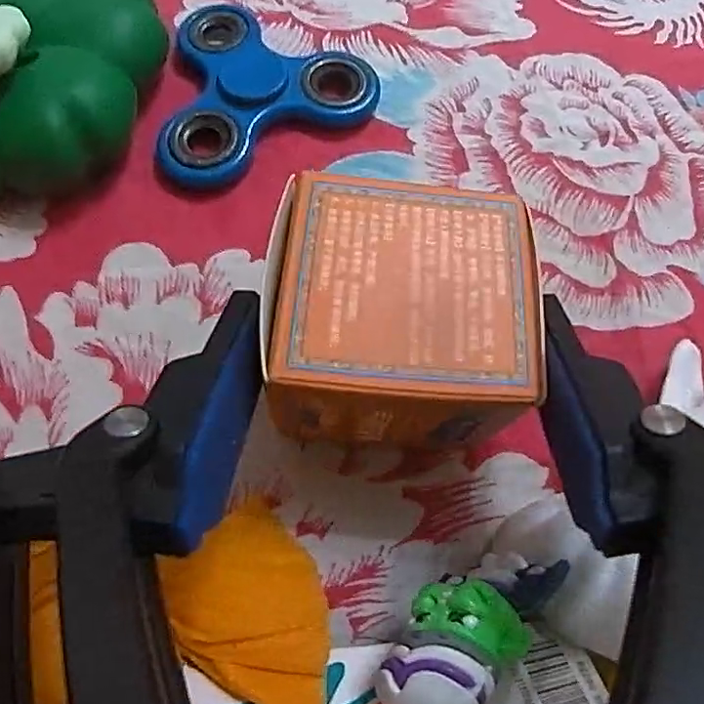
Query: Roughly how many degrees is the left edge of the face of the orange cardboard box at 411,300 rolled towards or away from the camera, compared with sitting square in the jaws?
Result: towards the camera by 8 deg
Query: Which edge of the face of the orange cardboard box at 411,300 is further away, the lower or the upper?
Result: the upper edge
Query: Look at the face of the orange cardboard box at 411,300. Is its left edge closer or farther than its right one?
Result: closer
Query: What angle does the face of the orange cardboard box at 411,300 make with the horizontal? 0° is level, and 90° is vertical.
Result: 0 deg
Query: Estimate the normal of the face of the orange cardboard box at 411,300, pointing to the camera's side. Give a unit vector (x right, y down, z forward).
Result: [0.08, -0.31, -0.95]
